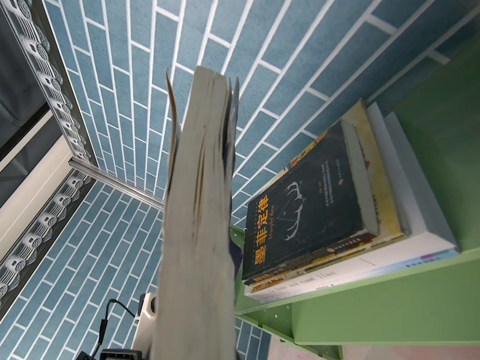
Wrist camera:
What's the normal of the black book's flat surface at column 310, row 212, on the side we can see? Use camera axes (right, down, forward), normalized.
(-0.87, -0.41, -0.28)
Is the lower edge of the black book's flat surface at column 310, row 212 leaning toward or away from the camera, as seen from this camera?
Toward.
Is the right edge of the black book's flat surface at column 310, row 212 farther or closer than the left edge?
Closer.
